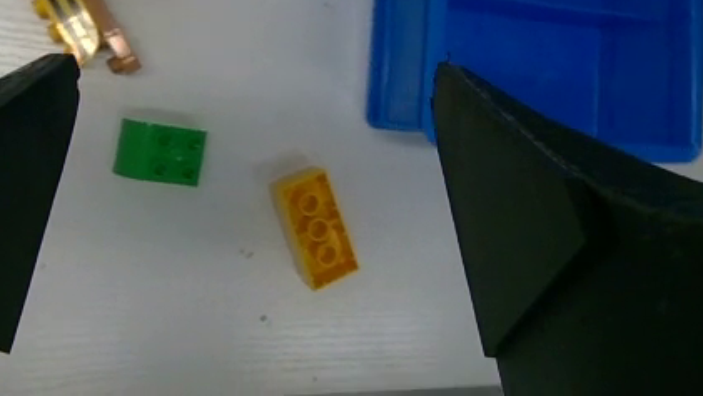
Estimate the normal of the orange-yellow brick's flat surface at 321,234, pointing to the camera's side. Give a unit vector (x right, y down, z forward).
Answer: [0.42, 0.13, -0.90]
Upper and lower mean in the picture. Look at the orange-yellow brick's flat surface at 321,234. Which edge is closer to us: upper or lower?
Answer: upper
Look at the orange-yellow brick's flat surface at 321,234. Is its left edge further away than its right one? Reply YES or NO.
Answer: NO
